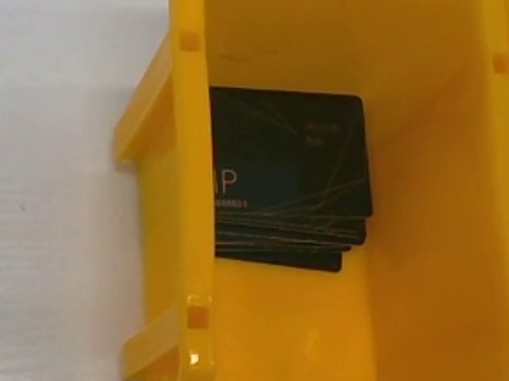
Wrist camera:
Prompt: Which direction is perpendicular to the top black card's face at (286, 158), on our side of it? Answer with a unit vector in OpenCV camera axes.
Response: (0.40, -0.34, -0.85)

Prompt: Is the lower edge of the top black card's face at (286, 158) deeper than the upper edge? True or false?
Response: false

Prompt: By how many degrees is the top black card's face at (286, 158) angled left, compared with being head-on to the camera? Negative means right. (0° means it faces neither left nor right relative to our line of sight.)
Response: -27

